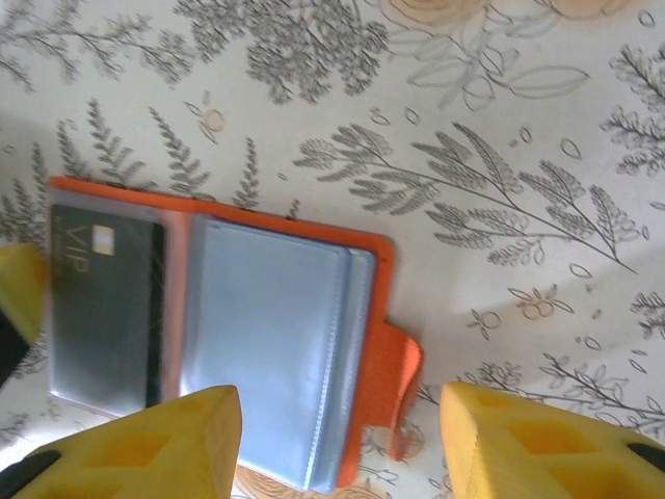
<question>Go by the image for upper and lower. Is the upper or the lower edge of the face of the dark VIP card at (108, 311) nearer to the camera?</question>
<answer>Upper.</answer>
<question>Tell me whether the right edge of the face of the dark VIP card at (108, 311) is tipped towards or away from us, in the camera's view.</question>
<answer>Towards.</answer>
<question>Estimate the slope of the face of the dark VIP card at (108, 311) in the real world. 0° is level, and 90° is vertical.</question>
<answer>2°.</answer>
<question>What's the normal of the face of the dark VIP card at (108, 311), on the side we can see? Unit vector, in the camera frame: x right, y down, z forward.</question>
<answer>(-0.28, 0.20, -0.94)</answer>
